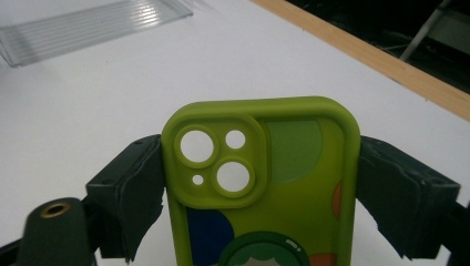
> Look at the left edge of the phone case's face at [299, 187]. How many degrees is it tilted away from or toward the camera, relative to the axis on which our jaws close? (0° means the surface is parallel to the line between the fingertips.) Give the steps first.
Normal (right, down, forward): [-0.04, 0.19, -0.98]
Line between the fingertips: [1.00, 0.01, 0.01]
Result: 3° away.
